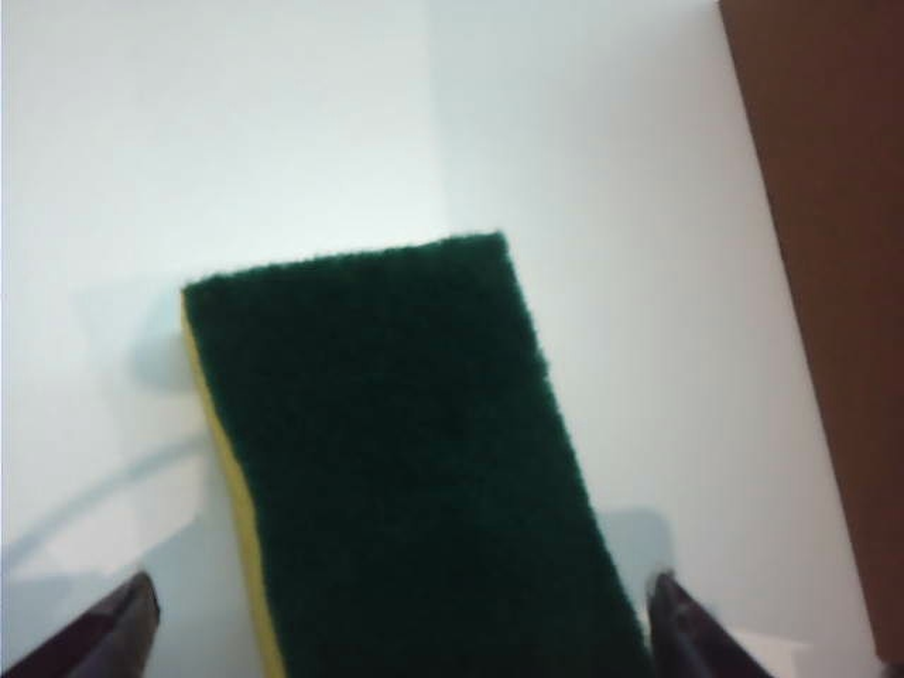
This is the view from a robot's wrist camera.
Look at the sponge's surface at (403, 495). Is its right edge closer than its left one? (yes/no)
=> no
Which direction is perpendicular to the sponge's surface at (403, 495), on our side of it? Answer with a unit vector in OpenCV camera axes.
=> (0.41, -0.29, -0.87)
